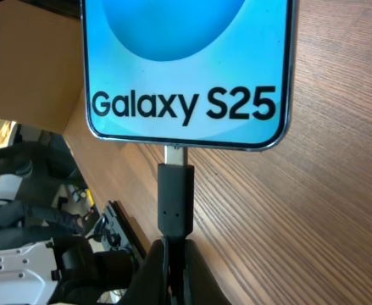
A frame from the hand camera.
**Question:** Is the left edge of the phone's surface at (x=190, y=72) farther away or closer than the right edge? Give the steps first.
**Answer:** Normal (right, down, forward): [-0.38, 0.13, -0.92]
Result: Farther away

